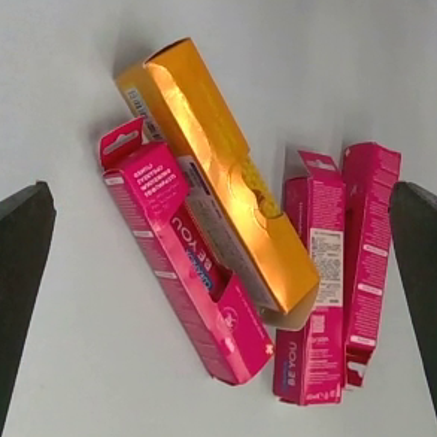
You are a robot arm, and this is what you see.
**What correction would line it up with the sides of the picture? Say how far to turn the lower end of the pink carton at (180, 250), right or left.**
Turn it left by 29 deg

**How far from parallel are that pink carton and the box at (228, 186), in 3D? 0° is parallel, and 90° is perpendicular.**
1 deg

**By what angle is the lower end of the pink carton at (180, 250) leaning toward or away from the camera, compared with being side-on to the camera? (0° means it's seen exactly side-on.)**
Away by 19 deg

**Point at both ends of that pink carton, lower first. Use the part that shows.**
(252, 378) and (113, 130)

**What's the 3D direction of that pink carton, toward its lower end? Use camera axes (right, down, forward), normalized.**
(0.46, 0.84, 0.29)

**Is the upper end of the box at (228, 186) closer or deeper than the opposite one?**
Closer

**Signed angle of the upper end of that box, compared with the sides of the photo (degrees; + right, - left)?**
-29

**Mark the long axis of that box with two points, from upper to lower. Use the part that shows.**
(155, 53) and (303, 324)

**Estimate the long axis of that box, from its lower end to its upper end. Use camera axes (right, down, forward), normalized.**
(-0.47, -0.83, -0.30)

